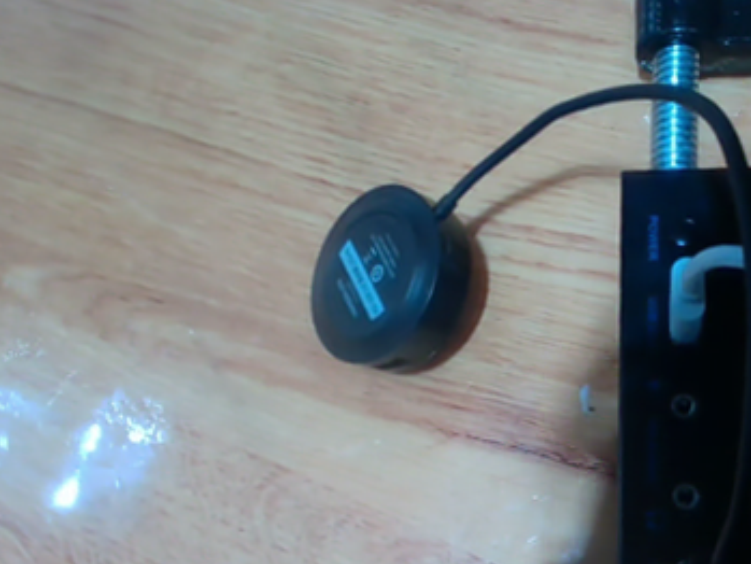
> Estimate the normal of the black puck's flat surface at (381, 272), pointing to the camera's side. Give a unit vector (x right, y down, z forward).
(-0.69, -0.32, -0.65)
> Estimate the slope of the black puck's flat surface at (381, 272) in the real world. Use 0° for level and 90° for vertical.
27 degrees
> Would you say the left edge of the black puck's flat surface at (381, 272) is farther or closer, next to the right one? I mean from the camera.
farther
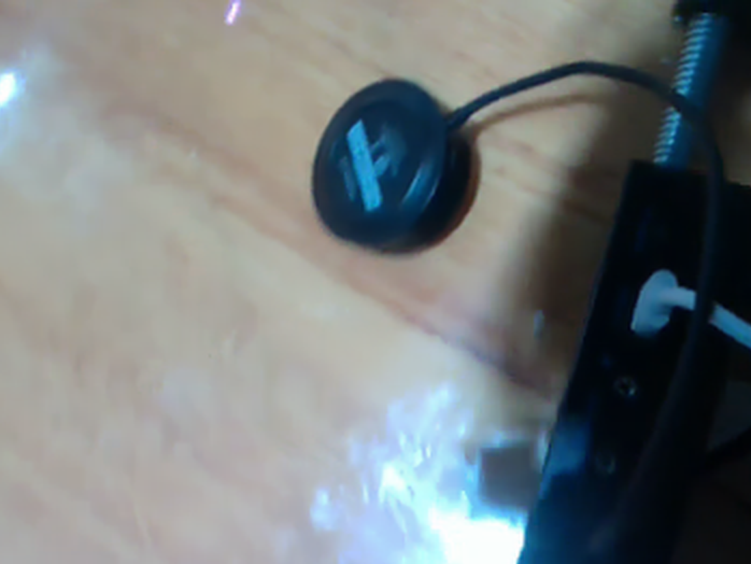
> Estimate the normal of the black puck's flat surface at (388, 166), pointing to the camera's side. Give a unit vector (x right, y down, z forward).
(-0.58, -0.26, -0.77)
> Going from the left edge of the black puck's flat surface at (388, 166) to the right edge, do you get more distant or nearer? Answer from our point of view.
nearer
